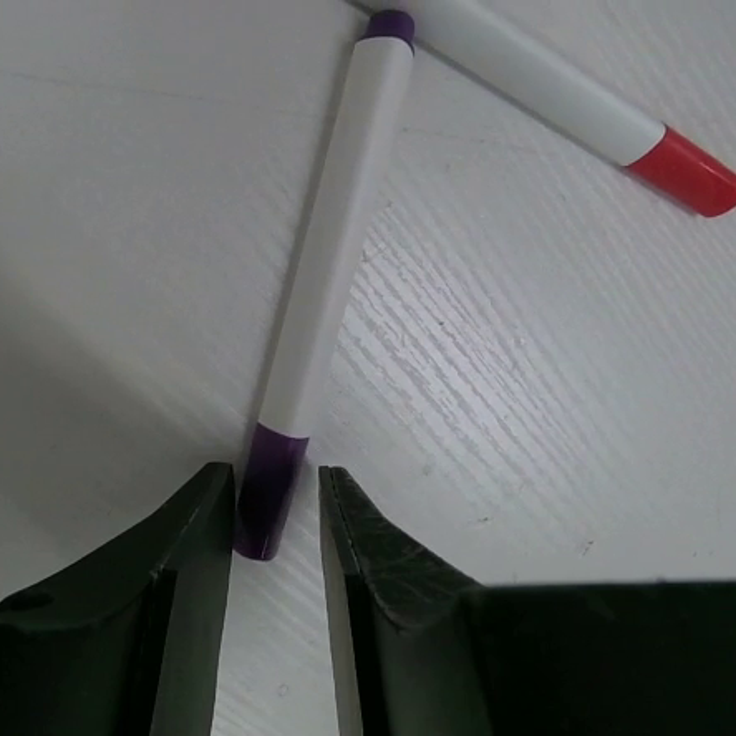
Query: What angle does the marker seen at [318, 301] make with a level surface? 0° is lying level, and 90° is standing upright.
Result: 1°
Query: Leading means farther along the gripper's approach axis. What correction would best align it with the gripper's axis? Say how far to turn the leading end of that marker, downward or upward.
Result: turn it down by 45°
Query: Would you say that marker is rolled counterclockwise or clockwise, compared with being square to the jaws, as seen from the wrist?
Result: CW
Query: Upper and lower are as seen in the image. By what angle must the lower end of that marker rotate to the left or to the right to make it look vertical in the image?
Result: turn it right by 15°
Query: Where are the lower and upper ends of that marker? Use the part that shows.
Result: [248, 557] and [398, 11]
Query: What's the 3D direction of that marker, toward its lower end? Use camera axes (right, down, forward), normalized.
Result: x=-0.27, y=0.96, z=0.02
